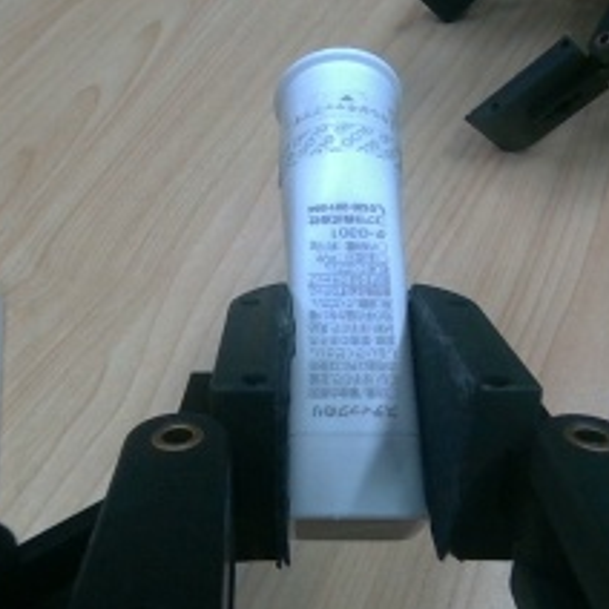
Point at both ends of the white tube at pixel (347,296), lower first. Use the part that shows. (366,537) and (327,49)
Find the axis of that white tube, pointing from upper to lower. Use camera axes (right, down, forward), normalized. (0.05, 0.91, -0.41)
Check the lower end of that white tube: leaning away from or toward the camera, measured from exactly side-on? Toward the camera.
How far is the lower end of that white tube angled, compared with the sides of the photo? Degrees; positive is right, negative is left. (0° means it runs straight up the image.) 5
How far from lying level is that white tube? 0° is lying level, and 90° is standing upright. 9°.
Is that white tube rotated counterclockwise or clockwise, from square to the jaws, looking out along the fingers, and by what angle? Counterclockwise by 3°.
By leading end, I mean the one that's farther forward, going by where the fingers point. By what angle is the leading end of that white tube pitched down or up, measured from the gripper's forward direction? Up by 50°.
